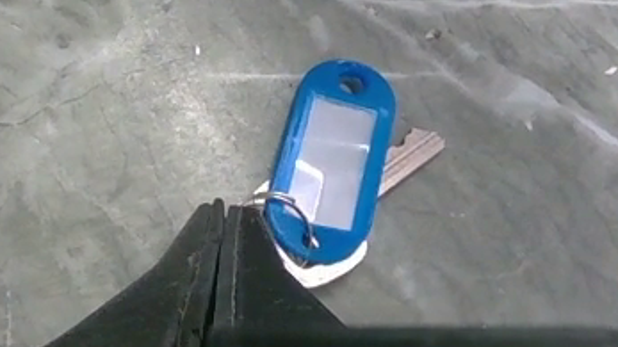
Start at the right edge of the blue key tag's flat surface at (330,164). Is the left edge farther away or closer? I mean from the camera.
Closer
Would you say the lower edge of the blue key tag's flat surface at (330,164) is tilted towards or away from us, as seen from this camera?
Towards
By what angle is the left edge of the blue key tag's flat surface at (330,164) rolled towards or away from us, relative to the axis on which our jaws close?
Towards by 14°
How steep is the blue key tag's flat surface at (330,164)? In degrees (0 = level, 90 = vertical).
4°
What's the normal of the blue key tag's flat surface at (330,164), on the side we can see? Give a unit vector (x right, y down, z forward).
(0.30, -0.29, -0.91)
